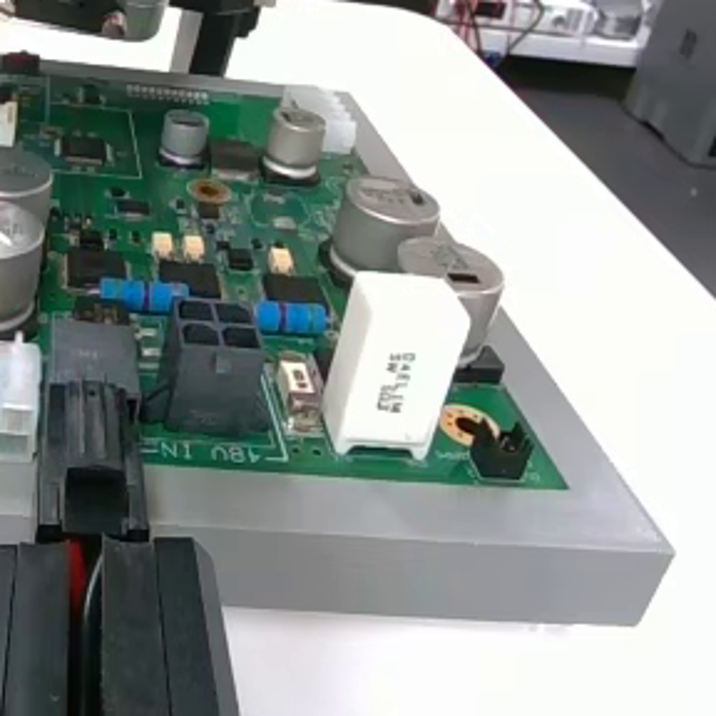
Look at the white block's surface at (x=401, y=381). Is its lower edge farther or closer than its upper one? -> Farther.
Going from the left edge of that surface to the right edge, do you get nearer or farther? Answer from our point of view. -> Farther.
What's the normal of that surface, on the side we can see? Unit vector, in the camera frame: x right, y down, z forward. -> x=0.25, y=0.57, z=-0.78
